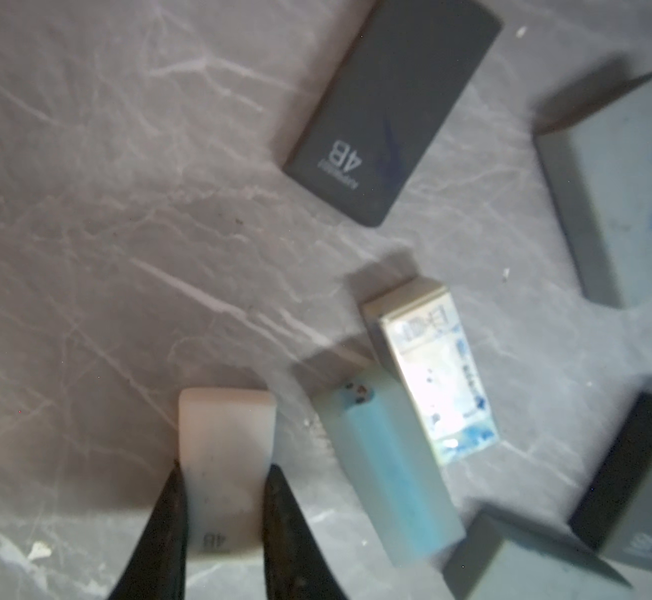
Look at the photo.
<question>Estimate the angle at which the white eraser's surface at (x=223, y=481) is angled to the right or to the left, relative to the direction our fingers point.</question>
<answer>Left by 3°.</answer>
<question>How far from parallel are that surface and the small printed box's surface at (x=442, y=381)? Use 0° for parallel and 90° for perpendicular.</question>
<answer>6°.</answer>
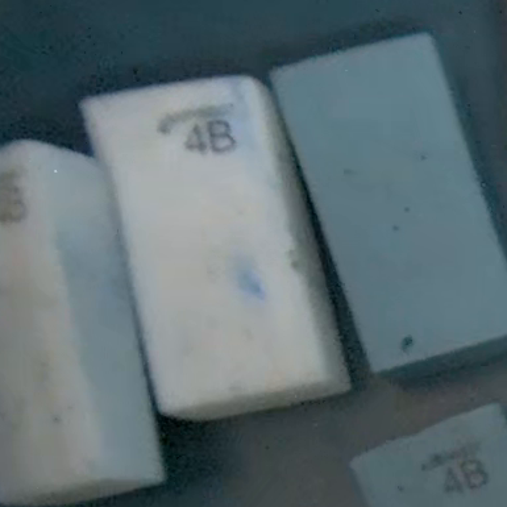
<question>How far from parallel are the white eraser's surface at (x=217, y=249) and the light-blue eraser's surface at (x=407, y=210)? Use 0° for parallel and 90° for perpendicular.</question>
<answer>1°.</answer>
